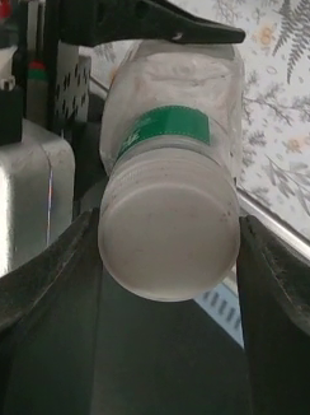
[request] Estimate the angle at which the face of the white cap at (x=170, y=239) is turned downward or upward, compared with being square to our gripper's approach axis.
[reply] Up by 33 degrees
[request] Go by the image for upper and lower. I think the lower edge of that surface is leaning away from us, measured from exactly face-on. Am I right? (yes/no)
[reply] Yes
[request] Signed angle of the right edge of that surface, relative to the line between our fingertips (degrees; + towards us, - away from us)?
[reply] -1
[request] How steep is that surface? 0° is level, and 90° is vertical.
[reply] 45 degrees
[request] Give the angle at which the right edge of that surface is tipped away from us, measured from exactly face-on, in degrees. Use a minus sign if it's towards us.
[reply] 0
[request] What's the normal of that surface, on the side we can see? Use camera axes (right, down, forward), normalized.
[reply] (-0.03, 0.38, -0.92)
